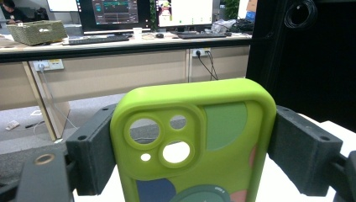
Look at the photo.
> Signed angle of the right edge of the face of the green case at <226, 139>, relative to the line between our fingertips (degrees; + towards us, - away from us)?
-6
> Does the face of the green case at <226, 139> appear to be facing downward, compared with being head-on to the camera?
Yes
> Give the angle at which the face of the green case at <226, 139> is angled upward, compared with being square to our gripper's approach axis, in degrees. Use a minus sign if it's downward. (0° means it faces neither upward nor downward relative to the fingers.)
-2
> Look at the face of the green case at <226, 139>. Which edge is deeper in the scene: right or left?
The right edge
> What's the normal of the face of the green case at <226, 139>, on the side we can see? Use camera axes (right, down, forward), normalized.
(0.11, 0.32, -0.94)
